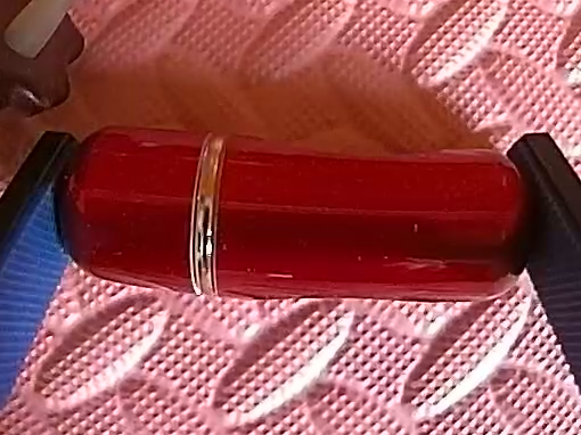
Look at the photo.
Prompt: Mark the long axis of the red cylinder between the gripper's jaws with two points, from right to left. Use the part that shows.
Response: [525, 238] and [59, 191]

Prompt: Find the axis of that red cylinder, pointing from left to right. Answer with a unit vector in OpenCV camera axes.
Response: x=0.99, y=0.10, z=-0.01

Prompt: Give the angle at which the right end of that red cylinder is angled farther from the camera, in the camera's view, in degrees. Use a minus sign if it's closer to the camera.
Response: 0

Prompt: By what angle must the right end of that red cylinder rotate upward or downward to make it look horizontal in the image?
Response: Turn it up by 6 degrees.

